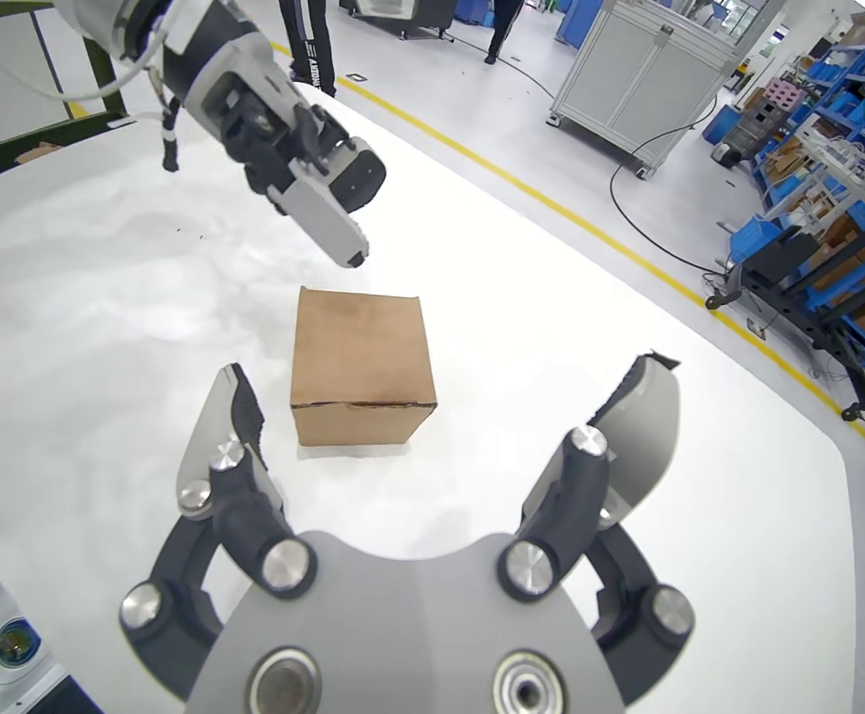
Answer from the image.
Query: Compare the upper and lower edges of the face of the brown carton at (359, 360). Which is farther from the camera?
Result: upper
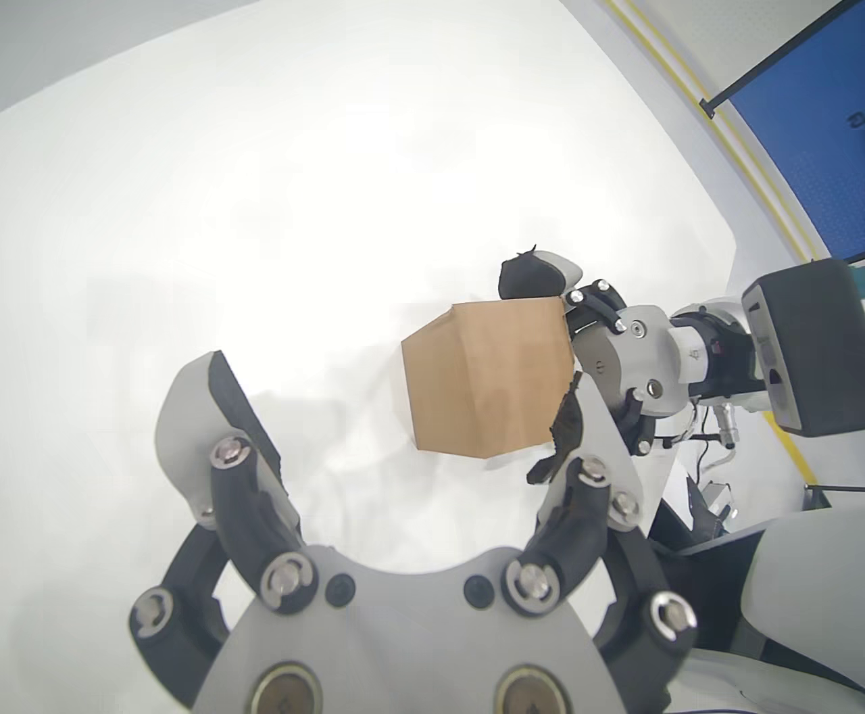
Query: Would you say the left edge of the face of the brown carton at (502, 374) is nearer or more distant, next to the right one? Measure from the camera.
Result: nearer
